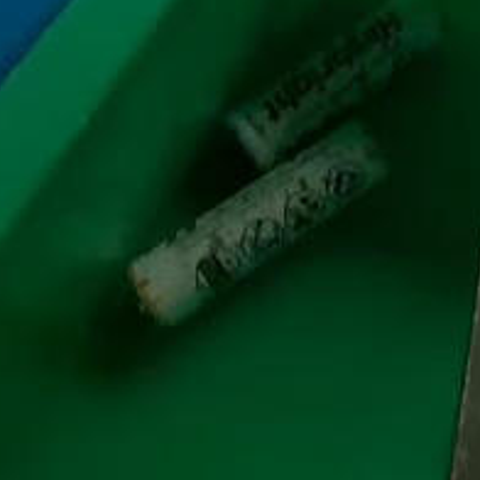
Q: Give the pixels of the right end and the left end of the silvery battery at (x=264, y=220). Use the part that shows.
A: (x=376, y=145) and (x=141, y=304)
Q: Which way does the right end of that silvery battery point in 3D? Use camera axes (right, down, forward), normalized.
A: (0.82, -0.55, 0.15)
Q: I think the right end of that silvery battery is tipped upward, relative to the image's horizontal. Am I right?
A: Yes
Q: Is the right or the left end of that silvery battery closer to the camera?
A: Left
